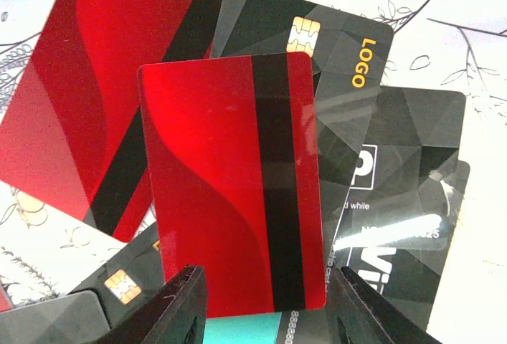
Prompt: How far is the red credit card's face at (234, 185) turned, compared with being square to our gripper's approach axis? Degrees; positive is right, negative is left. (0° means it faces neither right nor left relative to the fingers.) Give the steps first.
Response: Normal (right, down, forward): x=0.00, y=0.15, z=-0.99
Fingers: x=0.04, y=-0.42, z=0.90
Result: 3

